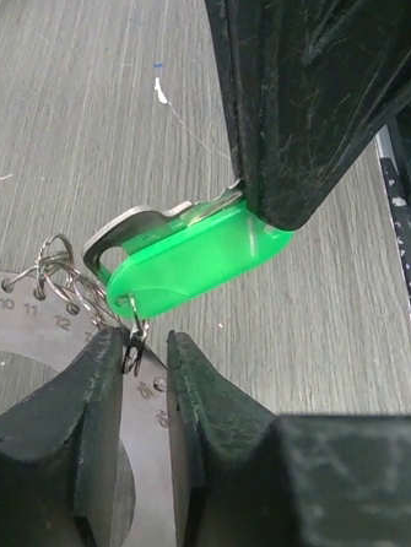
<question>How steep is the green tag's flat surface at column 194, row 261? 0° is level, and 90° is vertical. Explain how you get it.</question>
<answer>Normal (right, down, forward): x=0.40, y=0.53, z=-0.75
Up: x=0.15, y=-0.54, z=-0.83
Result: 67 deg</answer>
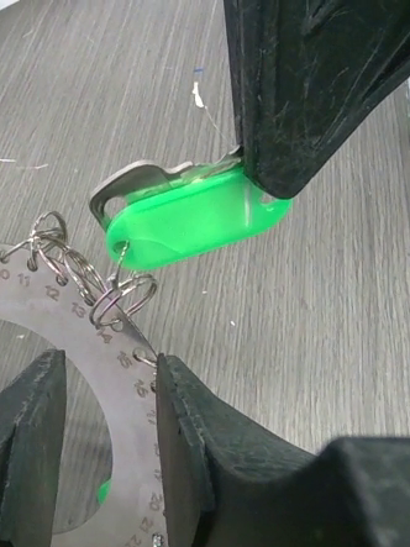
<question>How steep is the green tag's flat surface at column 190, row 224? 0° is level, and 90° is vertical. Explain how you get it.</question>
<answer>Normal (right, down, forward): x=0.31, y=0.54, z=-0.78
Up: x=0.16, y=-0.56, z=-0.81
Result: 68 deg</answer>
